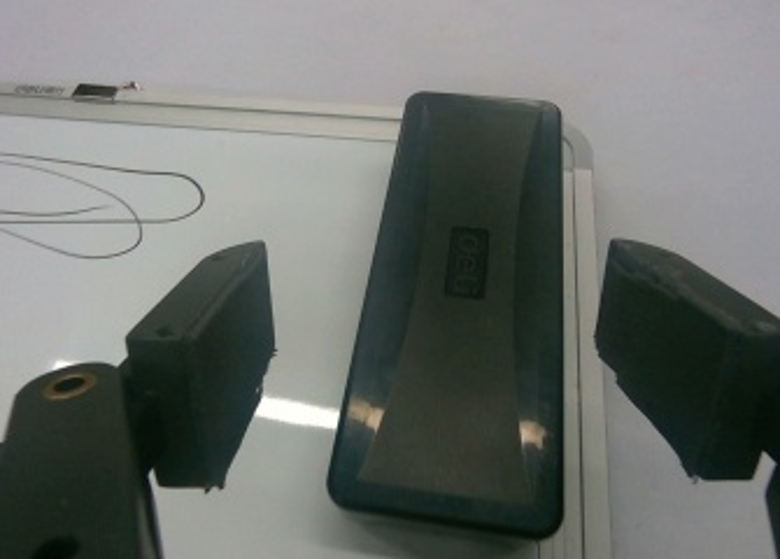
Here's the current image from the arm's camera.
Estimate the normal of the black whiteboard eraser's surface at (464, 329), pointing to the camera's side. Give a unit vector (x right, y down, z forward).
x=-0.05, y=-0.49, z=-0.87
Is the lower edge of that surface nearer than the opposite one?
yes
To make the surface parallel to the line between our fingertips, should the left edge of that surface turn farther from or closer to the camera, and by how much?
turn it 2° closer to the camera
